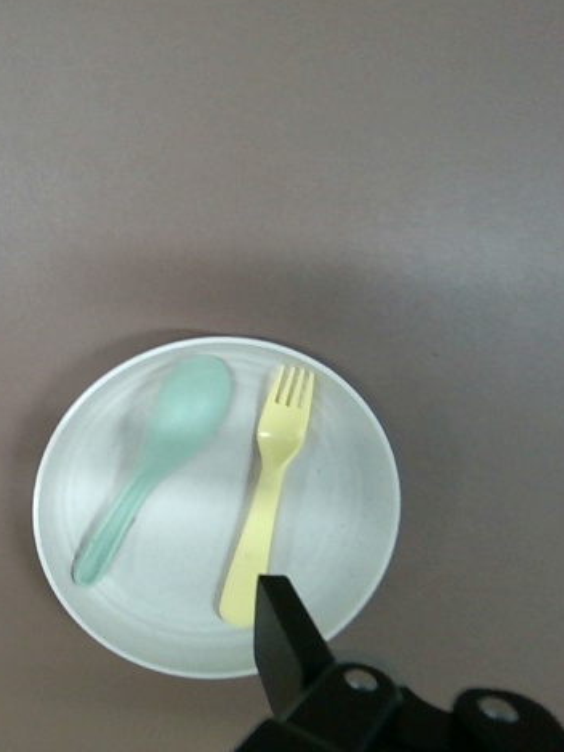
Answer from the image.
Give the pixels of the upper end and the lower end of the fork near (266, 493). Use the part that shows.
(298, 367) and (231, 624)
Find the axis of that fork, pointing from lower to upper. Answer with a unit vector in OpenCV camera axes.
x=0.23, y=-0.96, z=-0.15
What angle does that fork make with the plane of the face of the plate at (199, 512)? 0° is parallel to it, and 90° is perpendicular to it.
1°
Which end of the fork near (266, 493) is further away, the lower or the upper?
lower
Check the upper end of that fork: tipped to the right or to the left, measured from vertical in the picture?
right
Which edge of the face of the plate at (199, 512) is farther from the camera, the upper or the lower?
lower
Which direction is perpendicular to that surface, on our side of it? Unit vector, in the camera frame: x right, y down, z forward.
x=0.25, y=0.20, z=-0.95
